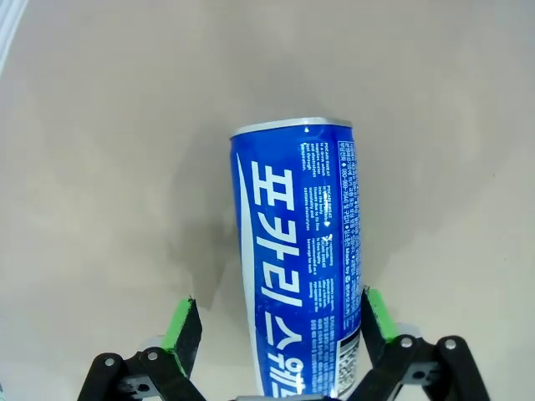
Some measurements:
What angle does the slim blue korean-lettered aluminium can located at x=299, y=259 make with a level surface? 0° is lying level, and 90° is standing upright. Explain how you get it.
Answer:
Ends: upper x=282, y=120; lower x=312, y=399
Axis, lower to upper (right, down, forward): (-0.13, -0.99, -0.09)
Up: (0.02, 0.10, -0.99)
Result: 1 degree
